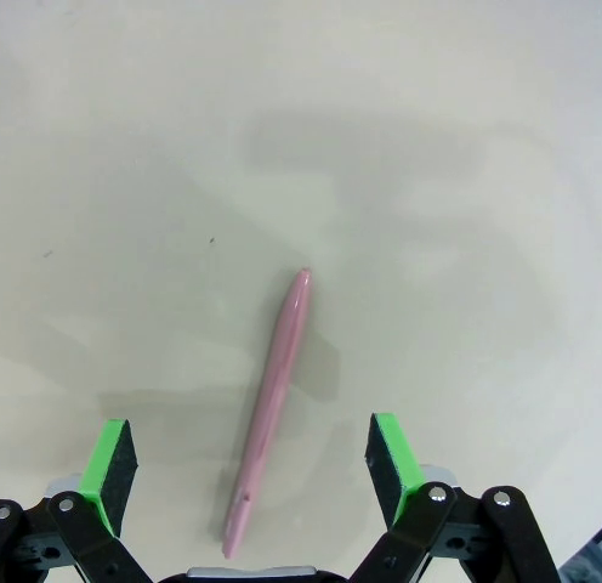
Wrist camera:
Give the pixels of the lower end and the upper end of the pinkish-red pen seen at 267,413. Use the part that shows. 224,557 and 305,268
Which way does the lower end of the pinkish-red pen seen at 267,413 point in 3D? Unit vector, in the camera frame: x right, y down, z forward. [-0.24, 0.94, 0.25]
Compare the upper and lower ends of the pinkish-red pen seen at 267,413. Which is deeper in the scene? lower
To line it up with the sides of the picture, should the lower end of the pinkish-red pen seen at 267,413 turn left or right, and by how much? turn it right by 16°
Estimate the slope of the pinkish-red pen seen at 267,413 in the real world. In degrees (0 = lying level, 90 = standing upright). 1°
